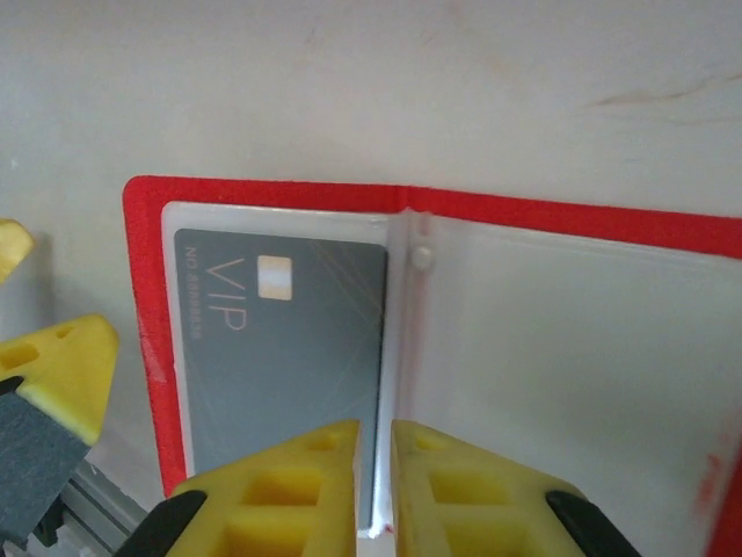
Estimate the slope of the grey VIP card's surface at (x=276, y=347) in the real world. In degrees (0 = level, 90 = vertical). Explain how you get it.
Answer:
Normal (right, down, forward): [-0.15, 0.29, -0.95]
Up: [-0.53, 0.22, -0.82]
Result: 23°.
